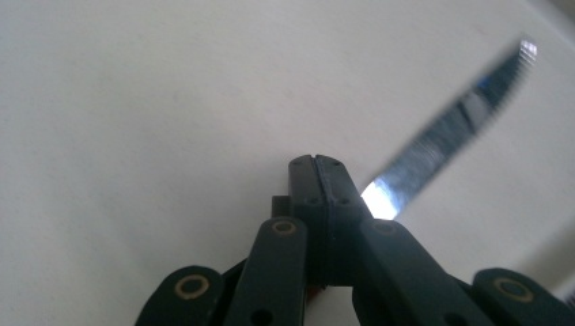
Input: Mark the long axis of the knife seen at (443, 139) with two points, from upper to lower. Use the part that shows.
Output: (537, 44) and (370, 212)
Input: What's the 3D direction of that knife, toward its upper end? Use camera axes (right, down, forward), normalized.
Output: [0.72, -0.70, 0.05]
